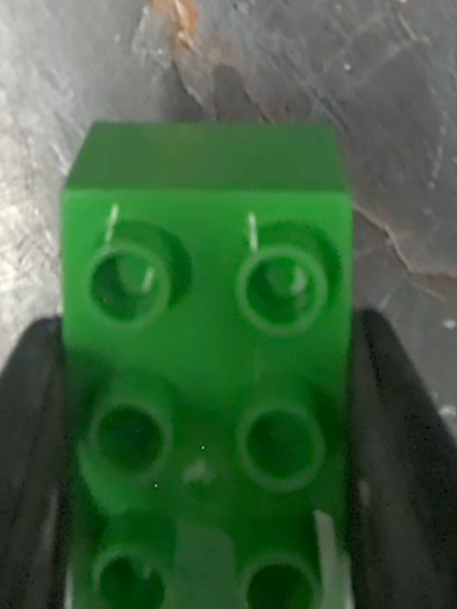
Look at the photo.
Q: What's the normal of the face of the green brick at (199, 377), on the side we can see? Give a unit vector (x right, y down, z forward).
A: (-0.01, 0.44, -0.90)
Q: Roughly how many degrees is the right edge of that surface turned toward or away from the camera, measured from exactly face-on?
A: 3 degrees toward.
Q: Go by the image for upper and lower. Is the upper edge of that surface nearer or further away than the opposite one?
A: Nearer.
